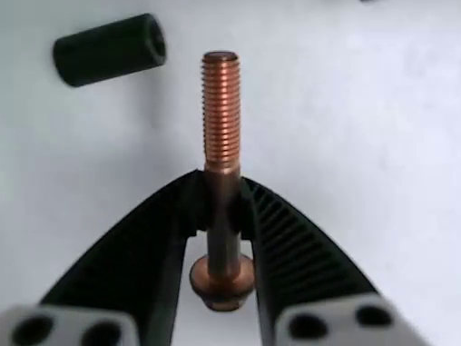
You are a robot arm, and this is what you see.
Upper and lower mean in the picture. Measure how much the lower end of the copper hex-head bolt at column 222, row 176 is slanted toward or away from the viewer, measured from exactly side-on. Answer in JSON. {"direction": "away", "degrees": 31}
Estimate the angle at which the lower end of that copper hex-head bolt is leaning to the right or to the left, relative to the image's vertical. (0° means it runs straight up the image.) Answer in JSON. {"direction": "right", "degrees": 1}
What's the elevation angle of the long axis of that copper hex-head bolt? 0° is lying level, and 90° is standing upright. 7 degrees
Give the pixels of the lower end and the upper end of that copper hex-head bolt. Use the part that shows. column 224, row 311 and column 220, row 52
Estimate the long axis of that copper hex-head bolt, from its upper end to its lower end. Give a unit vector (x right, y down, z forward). (0.01, 0.89, 0.46)
